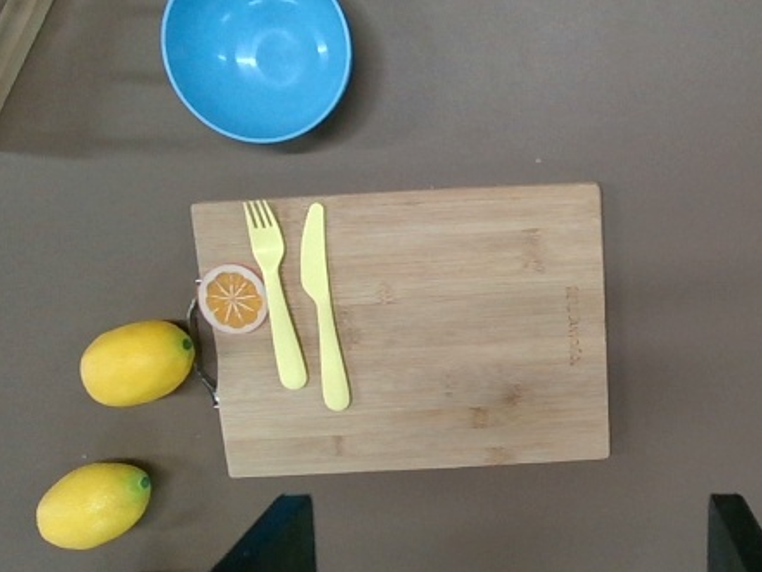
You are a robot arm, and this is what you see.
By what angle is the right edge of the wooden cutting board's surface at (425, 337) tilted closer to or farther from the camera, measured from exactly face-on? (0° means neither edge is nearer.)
10 deg closer
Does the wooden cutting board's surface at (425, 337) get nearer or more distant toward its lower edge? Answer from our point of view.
More distant
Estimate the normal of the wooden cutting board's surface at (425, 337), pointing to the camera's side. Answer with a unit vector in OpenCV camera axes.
[-0.22, 0.21, -0.95]
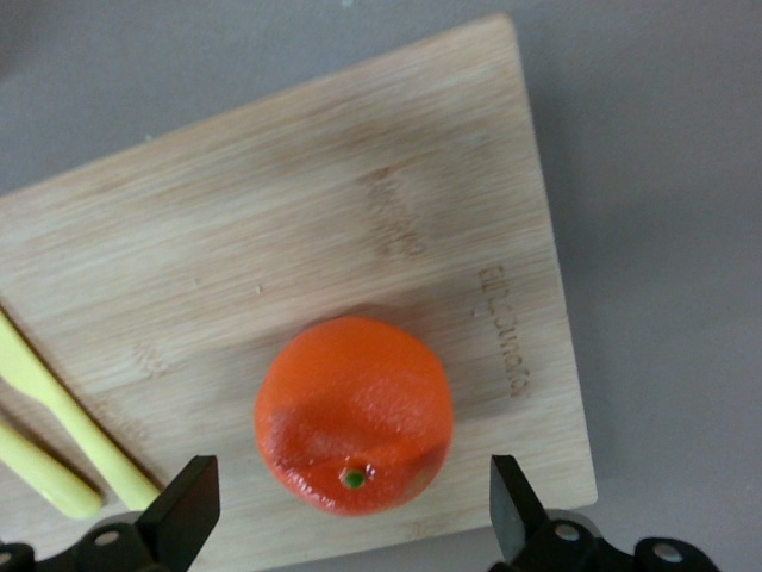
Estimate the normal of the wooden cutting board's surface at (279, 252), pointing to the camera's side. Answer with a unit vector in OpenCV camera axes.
[-0.01, 0.44, -0.90]
